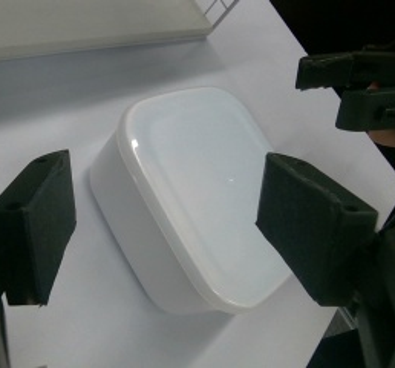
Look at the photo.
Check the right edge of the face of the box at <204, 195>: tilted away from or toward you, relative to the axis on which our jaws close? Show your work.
Normal (right, down, forward): (0.61, -0.39, -0.69)
Line between the fingertips: (0.99, 0.00, 0.15)
Result: Away.
